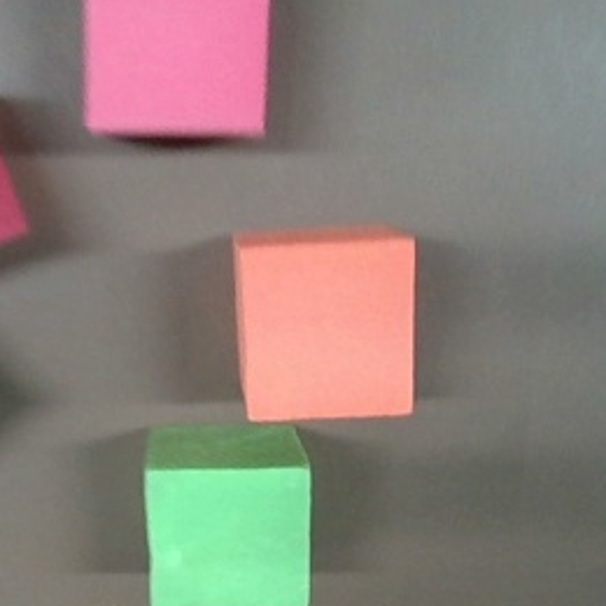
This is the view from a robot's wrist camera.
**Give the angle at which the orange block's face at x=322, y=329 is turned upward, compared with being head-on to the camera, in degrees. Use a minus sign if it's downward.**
-12

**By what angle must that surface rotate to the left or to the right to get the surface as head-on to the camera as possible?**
turn it left by 9°

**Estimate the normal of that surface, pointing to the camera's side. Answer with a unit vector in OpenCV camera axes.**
(0.13, 0.17, -0.98)

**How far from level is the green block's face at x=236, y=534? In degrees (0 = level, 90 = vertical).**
1°

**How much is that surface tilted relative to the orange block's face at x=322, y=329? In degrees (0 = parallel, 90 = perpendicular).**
2°

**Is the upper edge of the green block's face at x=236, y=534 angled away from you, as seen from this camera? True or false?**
false

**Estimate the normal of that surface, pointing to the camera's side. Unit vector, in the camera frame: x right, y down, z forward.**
(0.13, 0.14, -0.98)

